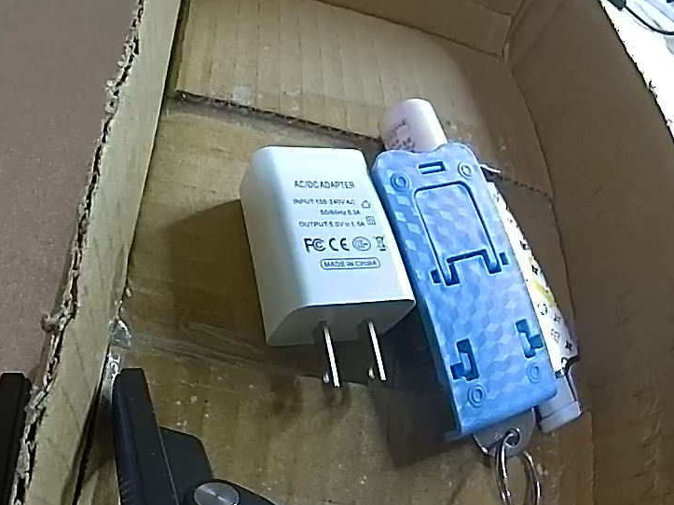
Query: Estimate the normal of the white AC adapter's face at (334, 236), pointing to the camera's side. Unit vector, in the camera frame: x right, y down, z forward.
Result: x=0.38, y=-0.50, z=-0.78
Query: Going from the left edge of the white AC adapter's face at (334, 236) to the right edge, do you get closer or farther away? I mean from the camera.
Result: farther away
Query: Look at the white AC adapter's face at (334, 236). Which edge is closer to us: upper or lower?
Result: the lower edge
